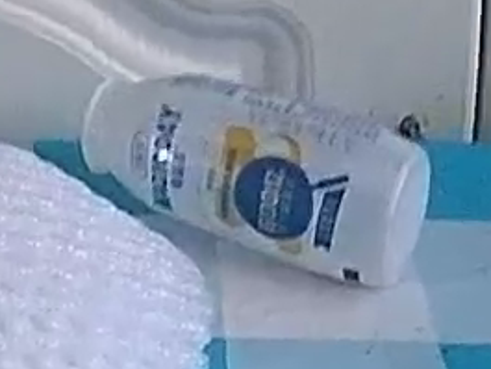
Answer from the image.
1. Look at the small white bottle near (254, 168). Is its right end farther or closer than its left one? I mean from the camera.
closer
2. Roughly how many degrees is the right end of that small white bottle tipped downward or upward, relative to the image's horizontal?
down by 18°
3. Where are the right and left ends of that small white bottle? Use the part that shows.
(420, 227) and (84, 116)
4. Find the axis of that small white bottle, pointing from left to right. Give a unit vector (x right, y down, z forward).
x=0.89, y=0.27, z=-0.37
